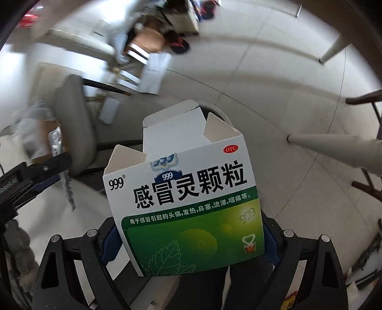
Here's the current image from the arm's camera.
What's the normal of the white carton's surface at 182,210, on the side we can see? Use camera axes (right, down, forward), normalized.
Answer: x=-0.07, y=-0.07, z=-1.00
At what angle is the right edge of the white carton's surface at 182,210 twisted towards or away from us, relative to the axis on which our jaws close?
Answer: Towards by 5°.
